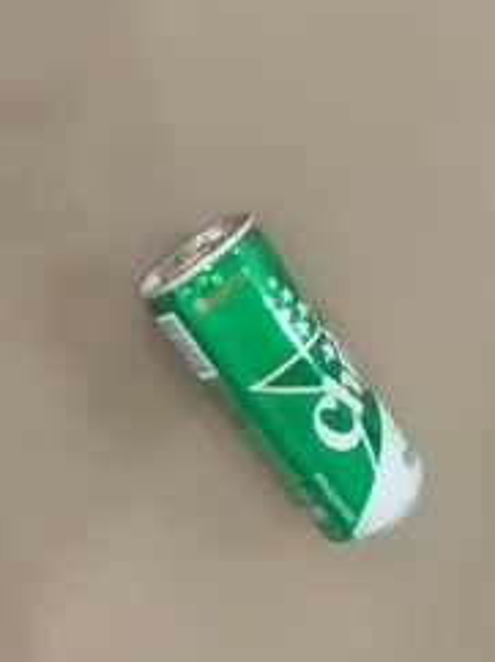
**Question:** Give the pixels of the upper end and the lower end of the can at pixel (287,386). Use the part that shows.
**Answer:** (185,242) and (393,527)

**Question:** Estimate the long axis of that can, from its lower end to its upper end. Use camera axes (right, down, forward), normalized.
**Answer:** x=-0.57, y=-0.78, z=-0.27

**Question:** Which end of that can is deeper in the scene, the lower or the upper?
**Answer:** The lower end.

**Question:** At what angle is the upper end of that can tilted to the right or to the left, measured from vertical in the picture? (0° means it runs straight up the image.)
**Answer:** 36 deg to the left.

